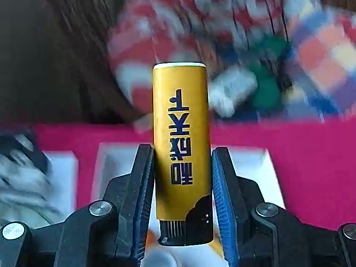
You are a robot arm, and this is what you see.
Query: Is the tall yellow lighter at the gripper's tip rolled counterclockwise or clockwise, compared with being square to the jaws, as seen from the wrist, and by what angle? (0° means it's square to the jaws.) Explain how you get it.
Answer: Ends: upper <177, 62>; lower <185, 245>
Axis, lower to upper (right, down, forward): x=-0.05, y=-1.00, z=0.03
Fingers: x=0.00, y=-0.41, z=0.91
Result: Counterclockwise by 3°
